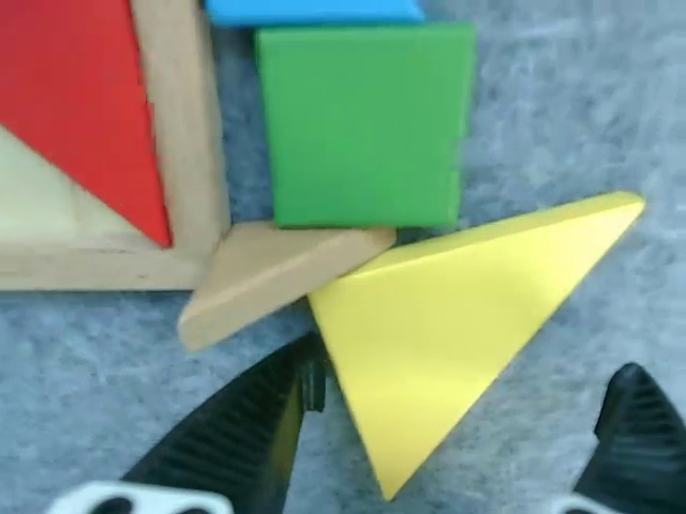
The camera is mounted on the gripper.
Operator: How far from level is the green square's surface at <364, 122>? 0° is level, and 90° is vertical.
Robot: 2°
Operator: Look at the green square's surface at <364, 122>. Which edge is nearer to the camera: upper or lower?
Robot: upper
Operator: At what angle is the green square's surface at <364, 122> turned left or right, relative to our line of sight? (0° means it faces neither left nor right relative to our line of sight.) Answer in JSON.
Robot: {"direction": "none", "degrees": 0}
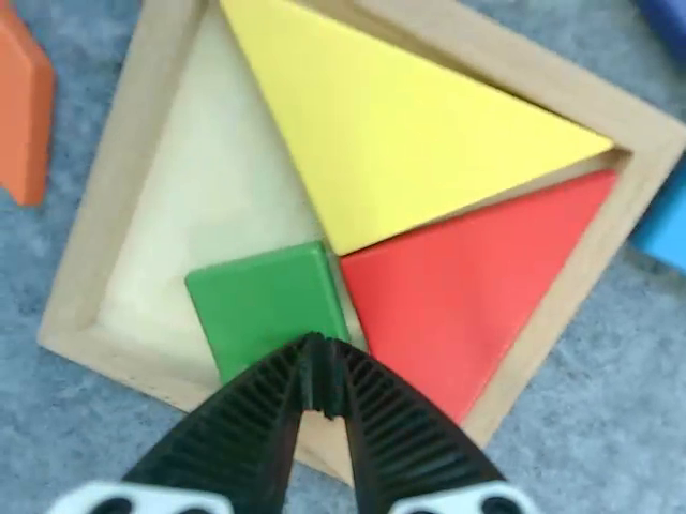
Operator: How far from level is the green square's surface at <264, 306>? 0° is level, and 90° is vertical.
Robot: 1°
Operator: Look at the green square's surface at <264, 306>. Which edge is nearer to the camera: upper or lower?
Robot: upper
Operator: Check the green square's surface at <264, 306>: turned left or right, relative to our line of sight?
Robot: left
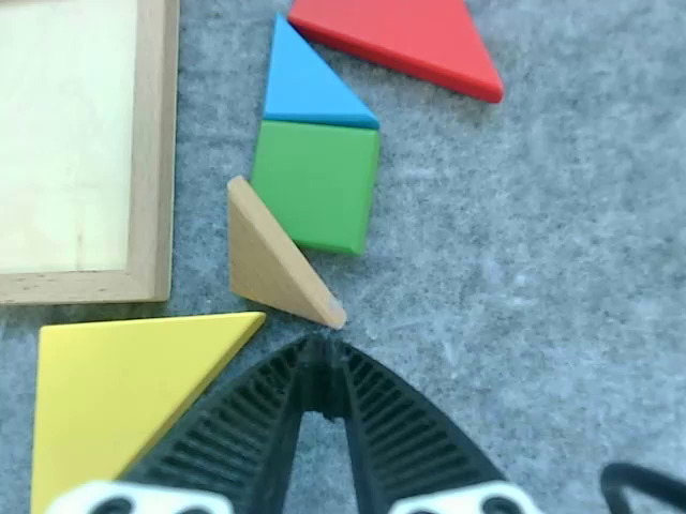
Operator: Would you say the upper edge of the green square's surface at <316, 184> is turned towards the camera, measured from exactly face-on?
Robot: nope
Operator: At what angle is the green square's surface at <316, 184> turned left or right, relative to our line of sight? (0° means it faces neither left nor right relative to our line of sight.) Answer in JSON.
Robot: {"direction": "left", "degrees": 15}
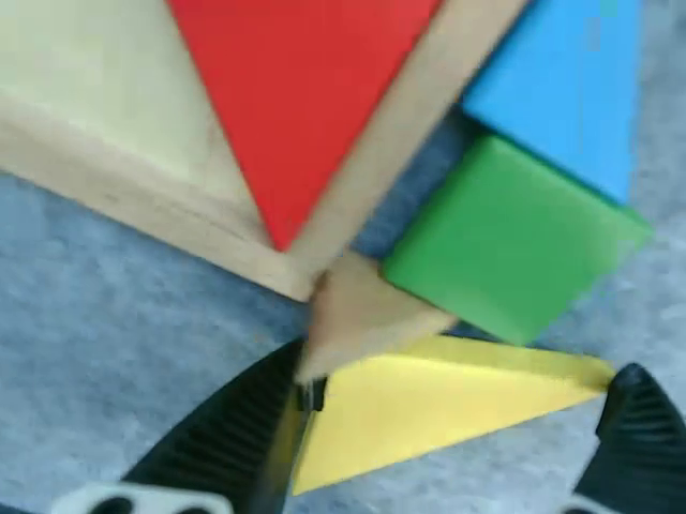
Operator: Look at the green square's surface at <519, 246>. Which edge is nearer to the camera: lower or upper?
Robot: upper
